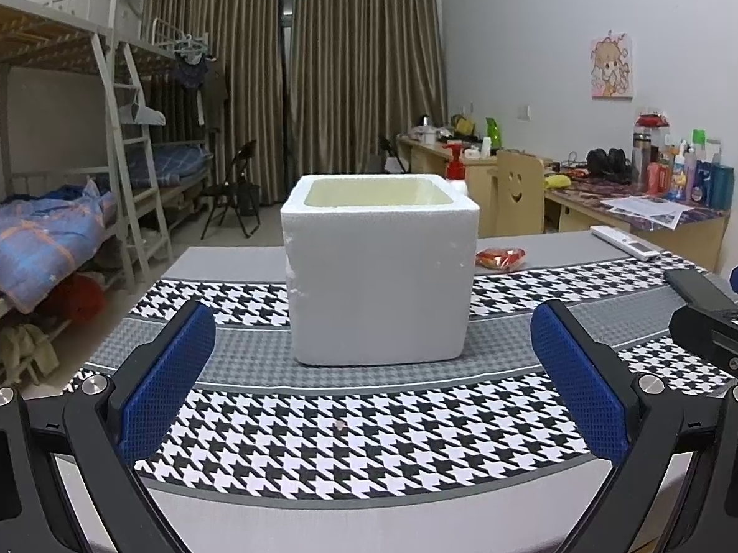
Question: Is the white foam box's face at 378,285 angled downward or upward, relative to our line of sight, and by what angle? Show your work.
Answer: Normal (right, down, forward): (0.05, 0.42, -0.91)
Result: Down by 26 deg

